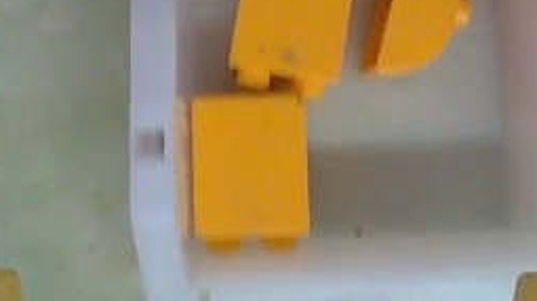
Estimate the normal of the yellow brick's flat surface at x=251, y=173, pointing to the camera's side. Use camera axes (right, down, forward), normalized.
[0.05, 0.03, -1.00]
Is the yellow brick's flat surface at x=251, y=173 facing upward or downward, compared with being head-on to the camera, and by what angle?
Down by 3°.
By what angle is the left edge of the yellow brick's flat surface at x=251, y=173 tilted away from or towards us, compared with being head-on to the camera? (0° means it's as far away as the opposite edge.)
Towards by 2°.
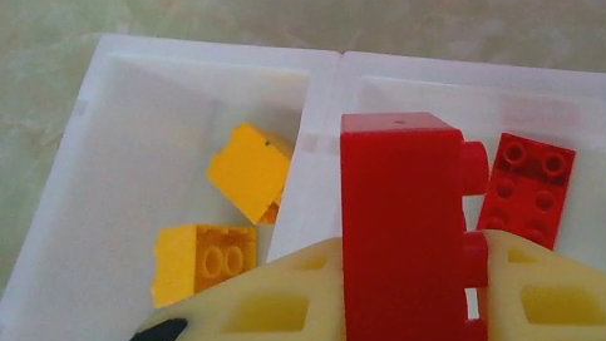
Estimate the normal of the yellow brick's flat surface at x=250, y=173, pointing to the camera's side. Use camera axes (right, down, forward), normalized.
[-0.46, -0.12, -0.88]
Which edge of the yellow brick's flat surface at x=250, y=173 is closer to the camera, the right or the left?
Right.
